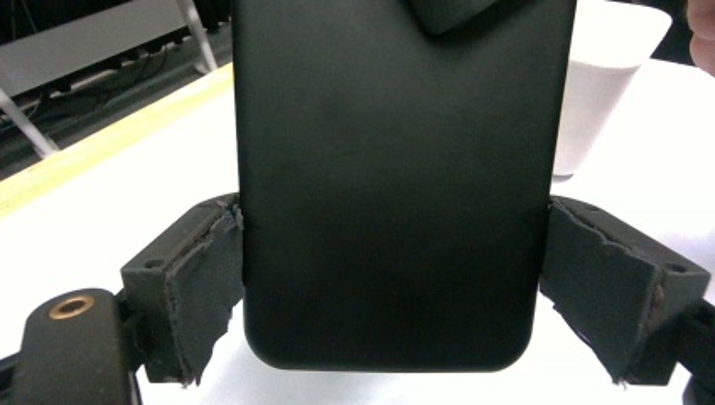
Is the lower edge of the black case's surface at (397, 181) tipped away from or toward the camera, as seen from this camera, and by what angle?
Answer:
4 degrees away.
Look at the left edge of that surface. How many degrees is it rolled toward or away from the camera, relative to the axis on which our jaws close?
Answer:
1 degree away.
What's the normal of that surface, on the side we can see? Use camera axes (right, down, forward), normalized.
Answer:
x=-0.01, y=0.13, z=-0.99
